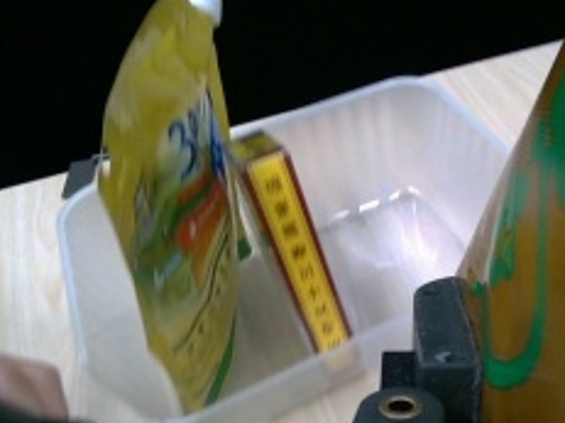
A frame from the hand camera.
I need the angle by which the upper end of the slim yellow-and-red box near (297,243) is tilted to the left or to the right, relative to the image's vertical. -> 22 degrees left.
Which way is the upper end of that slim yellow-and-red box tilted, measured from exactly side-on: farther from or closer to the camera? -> Closer.
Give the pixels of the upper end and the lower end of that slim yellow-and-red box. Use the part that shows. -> (254,135) and (337,346)
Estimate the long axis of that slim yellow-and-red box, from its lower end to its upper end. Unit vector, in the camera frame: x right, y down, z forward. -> [-0.33, -0.88, -0.35]
